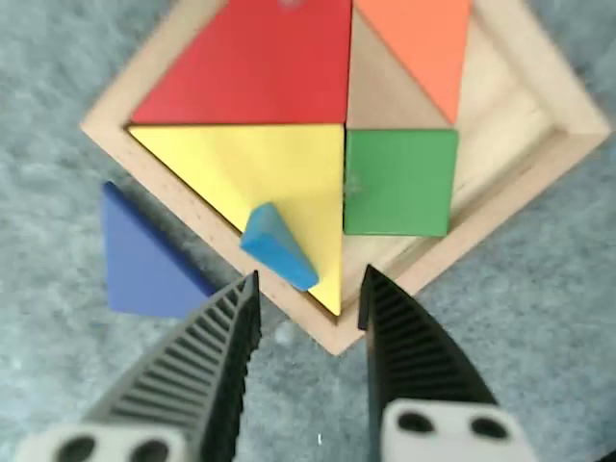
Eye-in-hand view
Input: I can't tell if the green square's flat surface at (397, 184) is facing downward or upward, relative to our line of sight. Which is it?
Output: Downward.
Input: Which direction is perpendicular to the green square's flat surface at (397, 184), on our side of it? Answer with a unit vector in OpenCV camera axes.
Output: (-0.01, 0.35, -0.94)
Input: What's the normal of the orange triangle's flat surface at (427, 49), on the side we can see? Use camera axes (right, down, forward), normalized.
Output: (0.00, 0.35, -0.94)
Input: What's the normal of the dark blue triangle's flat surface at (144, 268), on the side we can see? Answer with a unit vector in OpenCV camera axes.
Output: (-0.04, 0.37, -0.93)
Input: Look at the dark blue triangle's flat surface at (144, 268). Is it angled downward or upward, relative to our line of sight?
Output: Downward.
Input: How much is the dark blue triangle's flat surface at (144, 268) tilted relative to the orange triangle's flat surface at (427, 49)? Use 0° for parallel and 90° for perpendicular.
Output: 3°.
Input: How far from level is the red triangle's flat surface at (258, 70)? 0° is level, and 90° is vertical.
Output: 3°.
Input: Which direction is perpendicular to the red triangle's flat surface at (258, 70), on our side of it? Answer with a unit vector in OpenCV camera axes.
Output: (-0.01, 0.34, -0.94)
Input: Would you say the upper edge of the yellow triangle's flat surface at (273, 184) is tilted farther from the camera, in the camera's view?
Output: No.
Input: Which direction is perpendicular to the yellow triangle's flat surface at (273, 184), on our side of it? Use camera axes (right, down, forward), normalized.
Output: (0.00, 0.34, -0.94)
